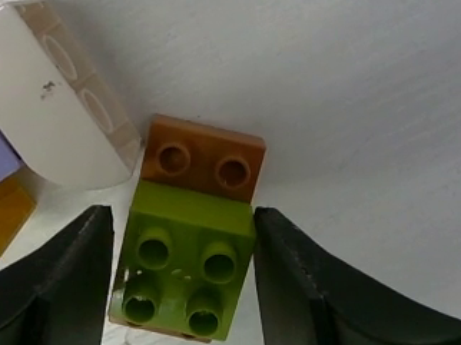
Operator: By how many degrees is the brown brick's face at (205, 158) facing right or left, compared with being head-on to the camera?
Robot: 5 degrees right
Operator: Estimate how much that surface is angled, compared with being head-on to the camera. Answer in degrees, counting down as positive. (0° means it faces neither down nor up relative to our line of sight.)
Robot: 7
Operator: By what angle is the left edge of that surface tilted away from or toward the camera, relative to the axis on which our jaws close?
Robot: 3 degrees toward the camera
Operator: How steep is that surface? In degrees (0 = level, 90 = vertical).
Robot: 12 degrees
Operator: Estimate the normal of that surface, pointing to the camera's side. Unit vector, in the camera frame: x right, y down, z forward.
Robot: (0.12, 0.14, -0.98)
